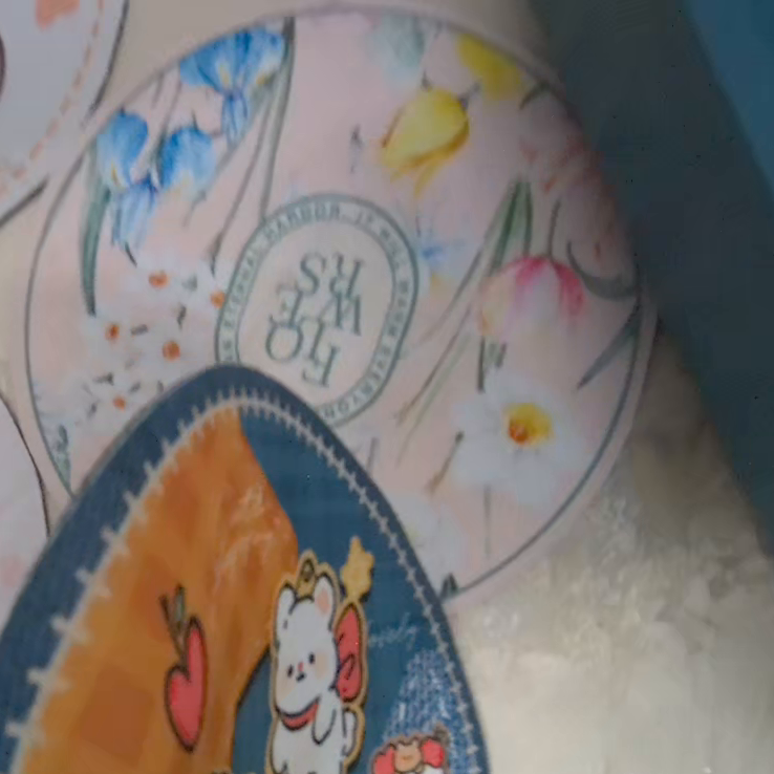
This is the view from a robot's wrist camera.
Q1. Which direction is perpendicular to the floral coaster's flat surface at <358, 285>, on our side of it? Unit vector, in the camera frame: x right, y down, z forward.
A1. [0.15, -0.33, -0.93]

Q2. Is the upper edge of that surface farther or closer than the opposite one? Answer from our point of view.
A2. Farther.

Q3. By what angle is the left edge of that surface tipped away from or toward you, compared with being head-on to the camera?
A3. 6° toward.

